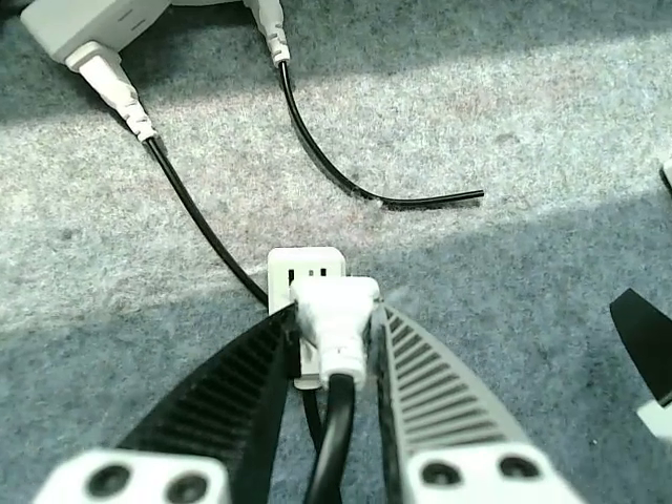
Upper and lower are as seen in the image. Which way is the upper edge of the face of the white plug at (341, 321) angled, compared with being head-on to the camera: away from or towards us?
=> away from us
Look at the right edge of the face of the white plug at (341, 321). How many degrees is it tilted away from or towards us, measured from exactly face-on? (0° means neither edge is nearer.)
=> 0 deg
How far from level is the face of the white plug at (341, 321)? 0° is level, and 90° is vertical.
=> 45 deg
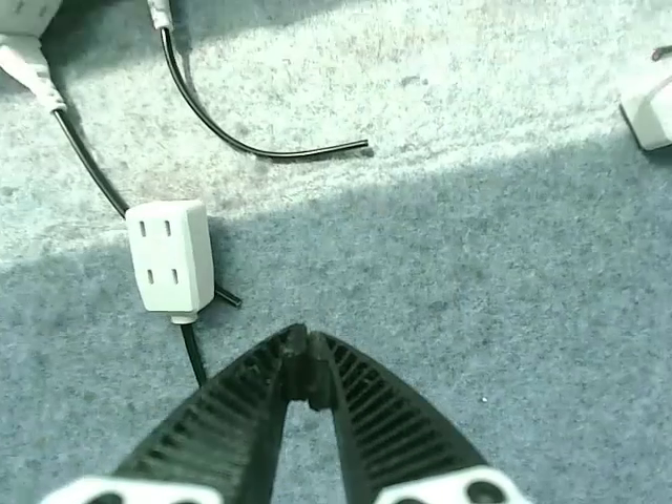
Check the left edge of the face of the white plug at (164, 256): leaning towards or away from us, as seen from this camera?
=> away from us
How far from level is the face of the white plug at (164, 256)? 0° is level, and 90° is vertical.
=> 12 deg
